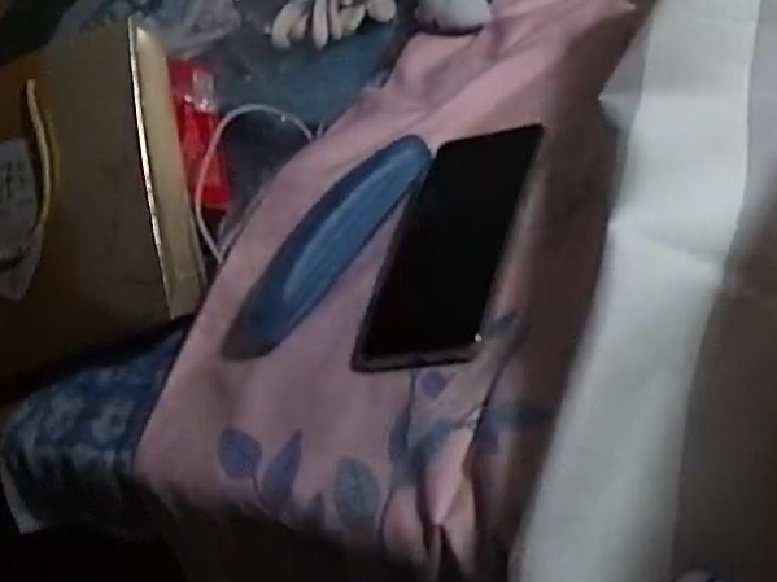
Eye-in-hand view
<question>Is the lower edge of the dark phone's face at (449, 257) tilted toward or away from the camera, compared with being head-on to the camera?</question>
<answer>toward</answer>
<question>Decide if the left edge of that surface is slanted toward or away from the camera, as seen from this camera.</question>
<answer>away</answer>
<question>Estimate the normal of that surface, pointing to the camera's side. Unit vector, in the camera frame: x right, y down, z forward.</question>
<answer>x=-0.50, y=-0.63, z=-0.59</answer>
